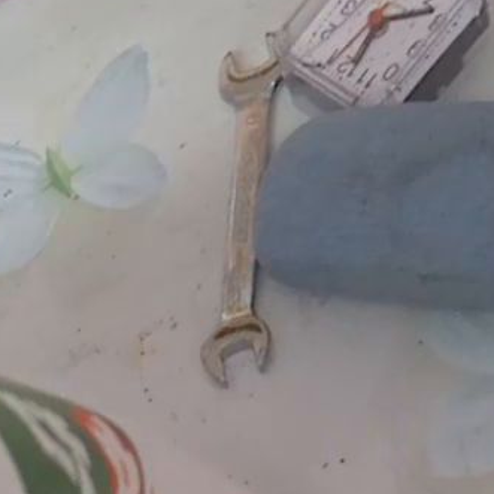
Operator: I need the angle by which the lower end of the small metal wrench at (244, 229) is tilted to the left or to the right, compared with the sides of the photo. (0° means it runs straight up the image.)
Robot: left by 4°
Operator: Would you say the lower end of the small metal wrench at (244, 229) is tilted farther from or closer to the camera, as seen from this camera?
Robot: closer
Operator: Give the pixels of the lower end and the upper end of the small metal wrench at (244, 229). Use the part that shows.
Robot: (233, 387) and (257, 52)
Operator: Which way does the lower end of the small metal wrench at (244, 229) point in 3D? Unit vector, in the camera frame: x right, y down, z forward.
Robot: (-0.03, 0.78, -0.62)
